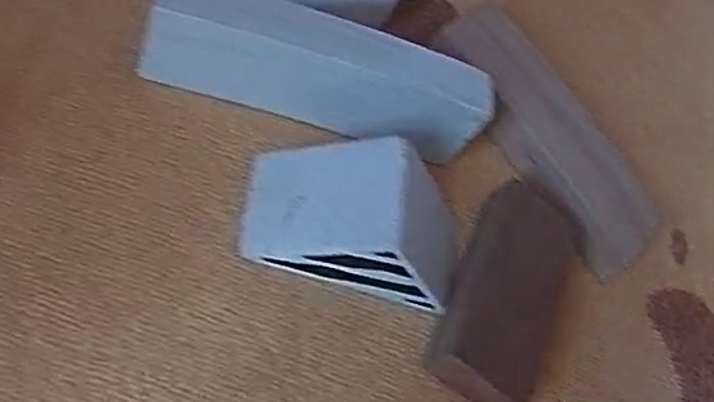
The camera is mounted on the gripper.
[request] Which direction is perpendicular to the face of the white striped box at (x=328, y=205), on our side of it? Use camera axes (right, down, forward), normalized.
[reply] [-0.37, -0.45, -0.81]
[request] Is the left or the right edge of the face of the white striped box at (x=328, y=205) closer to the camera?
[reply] right
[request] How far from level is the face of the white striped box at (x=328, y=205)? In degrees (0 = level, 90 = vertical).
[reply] 45 deg
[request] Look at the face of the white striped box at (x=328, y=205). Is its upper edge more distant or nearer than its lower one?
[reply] more distant
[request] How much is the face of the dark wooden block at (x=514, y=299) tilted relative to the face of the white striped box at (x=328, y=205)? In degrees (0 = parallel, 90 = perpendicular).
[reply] 50 deg
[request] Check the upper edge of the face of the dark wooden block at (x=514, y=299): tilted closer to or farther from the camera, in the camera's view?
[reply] farther
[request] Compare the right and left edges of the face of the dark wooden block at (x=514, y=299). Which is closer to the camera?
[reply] left
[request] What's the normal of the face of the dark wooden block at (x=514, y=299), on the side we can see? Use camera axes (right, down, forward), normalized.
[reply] [0.46, -0.37, -0.80]
